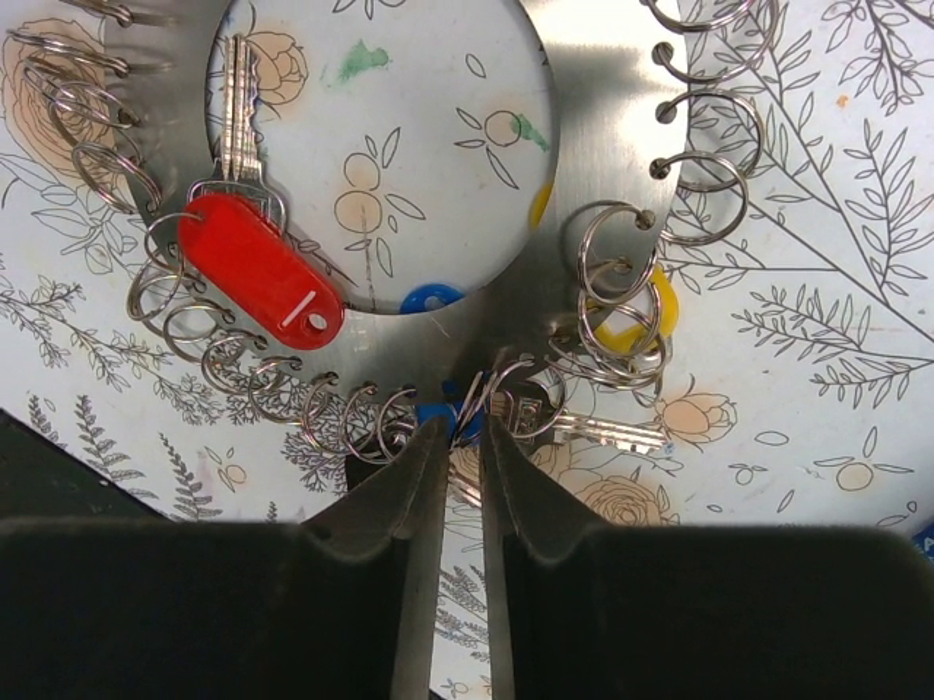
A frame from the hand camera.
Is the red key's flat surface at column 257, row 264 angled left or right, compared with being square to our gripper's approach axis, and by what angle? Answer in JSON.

{"direction": "left", "degrees": 5}

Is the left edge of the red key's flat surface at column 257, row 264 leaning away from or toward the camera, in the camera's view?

away

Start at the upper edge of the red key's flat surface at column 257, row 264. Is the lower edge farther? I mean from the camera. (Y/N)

Y

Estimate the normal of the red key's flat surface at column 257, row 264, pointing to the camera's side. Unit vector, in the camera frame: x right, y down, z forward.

x=-0.08, y=0.32, z=-0.94

